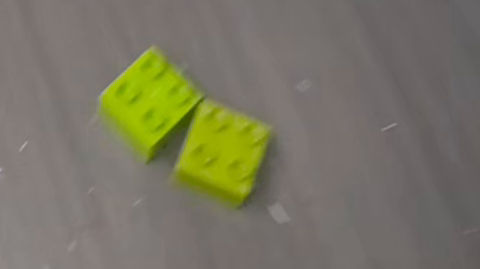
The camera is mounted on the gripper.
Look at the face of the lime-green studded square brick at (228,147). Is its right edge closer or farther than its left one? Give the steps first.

Normal (right, down, forward): [0.22, -0.32, -0.92]
Result: Farther.

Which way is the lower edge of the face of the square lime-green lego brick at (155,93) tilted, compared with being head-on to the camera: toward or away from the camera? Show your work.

Normal (right, down, forward): [0.16, -0.35, -0.92]
Result: Toward.

